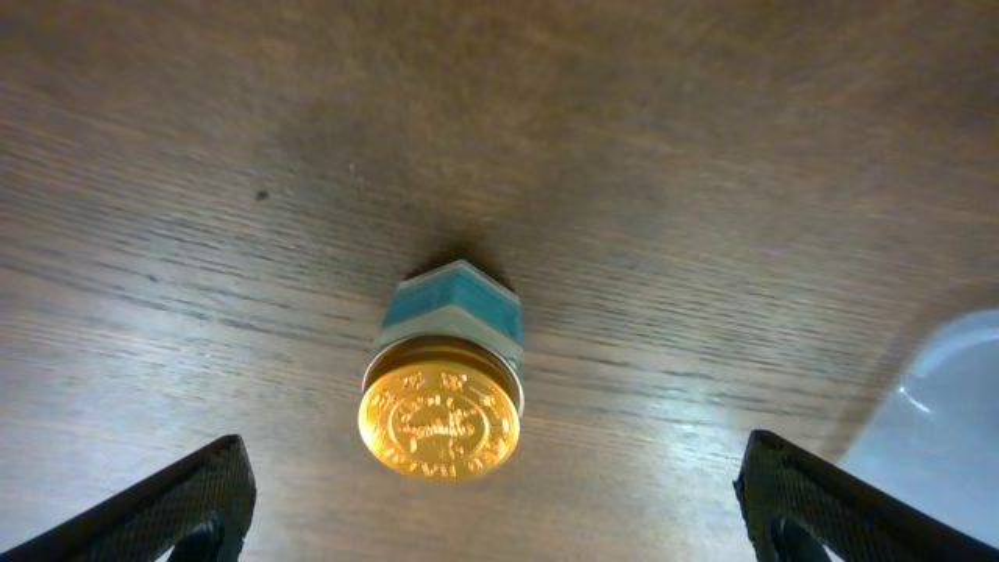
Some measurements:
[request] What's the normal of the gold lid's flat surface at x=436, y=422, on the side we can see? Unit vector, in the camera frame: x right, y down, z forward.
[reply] (-0.02, 0.41, -0.91)
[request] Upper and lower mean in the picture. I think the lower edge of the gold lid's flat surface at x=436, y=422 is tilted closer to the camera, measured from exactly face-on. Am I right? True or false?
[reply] False
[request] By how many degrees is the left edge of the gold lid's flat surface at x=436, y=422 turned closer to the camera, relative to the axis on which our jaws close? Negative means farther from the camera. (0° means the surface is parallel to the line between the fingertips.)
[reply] 0
